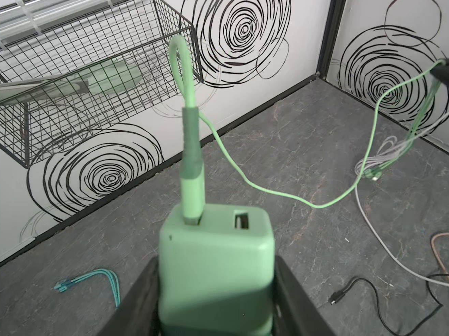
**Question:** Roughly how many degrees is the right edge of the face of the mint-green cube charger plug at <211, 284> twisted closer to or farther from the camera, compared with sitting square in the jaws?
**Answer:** 6 deg closer.

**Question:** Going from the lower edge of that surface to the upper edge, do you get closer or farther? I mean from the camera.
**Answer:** Closer.

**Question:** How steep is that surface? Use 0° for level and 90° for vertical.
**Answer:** 48 deg.

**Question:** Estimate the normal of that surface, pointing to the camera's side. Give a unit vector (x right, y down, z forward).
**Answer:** x=-0.06, y=0.24, z=-0.97

